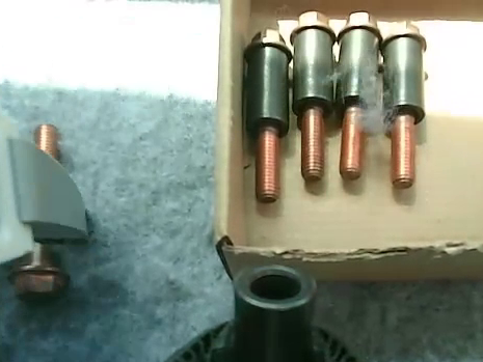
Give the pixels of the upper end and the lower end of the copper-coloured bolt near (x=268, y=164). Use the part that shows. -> (x=268, y=126) and (x=267, y=202)
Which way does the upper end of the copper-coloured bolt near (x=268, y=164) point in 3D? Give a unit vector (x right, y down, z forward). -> [0.03, -0.93, 0.35]
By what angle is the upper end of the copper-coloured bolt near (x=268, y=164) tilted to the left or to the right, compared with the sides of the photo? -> 1° to the right
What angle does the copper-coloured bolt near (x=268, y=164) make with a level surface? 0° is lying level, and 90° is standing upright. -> 5°
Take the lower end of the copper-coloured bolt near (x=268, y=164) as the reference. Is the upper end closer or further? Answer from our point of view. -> further
